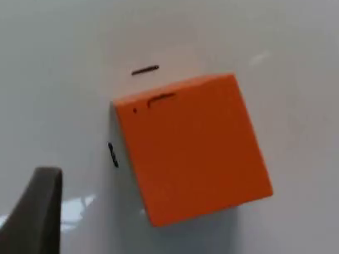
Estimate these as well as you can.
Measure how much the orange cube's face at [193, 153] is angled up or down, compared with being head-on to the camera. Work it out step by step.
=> Normal (right, down, forward): x=0.12, y=-0.01, z=-0.99
Result: 2° down
